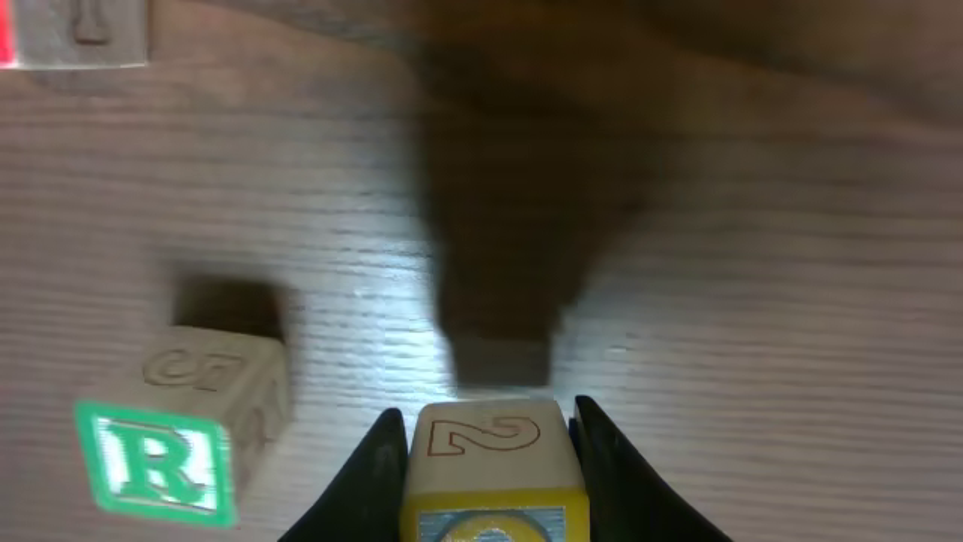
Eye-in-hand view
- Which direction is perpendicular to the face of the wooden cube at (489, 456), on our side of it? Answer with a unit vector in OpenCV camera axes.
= (-0.03, -0.95, -0.30)
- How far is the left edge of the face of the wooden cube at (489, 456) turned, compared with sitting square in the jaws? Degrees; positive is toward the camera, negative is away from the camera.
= -2
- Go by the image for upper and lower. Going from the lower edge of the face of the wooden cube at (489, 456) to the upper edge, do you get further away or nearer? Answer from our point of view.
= Further away.
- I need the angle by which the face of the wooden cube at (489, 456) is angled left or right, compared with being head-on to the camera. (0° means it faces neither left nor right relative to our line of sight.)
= Left by 2 degrees.
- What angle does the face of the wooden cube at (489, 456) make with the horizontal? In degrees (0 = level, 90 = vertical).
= 85 degrees.
